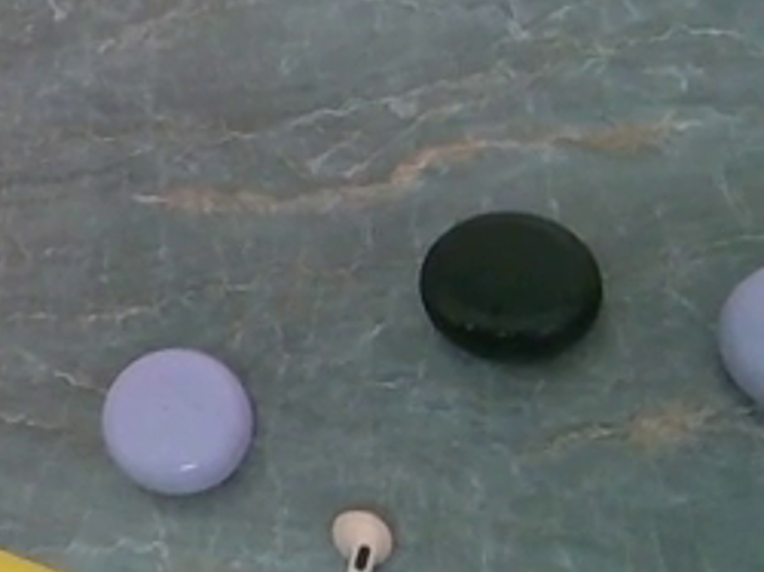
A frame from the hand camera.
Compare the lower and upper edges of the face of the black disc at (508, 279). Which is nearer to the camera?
lower
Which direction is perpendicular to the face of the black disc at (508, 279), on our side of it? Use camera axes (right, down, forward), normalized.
[-0.15, -0.47, -0.87]
